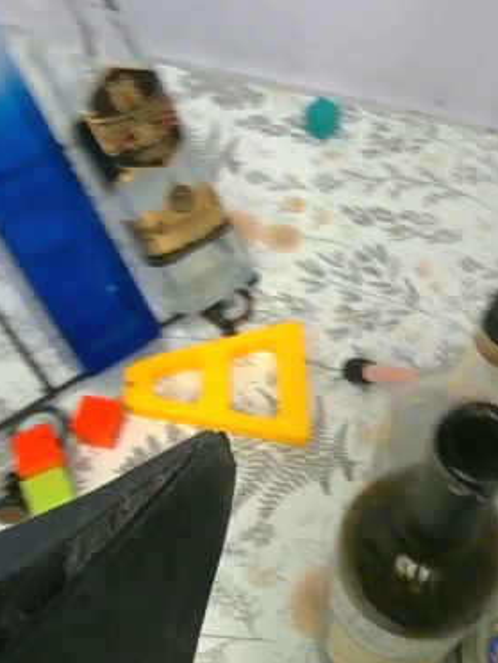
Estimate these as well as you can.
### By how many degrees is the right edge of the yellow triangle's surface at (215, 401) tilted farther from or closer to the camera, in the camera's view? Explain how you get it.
Normal (right, down, forward): [-0.02, -0.54, -0.84]
Result: Closer by 4 degrees.

